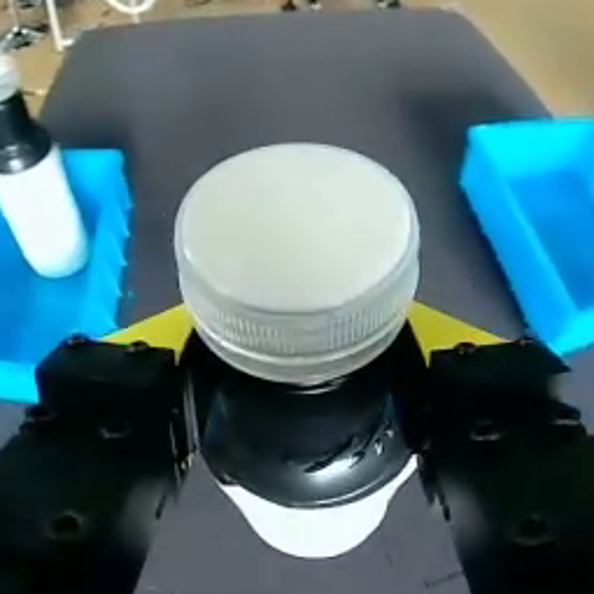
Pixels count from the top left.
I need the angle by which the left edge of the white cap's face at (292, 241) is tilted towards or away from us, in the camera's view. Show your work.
Normal (right, down, forward): [-0.04, -0.47, -0.88]
Result: 3 degrees away.

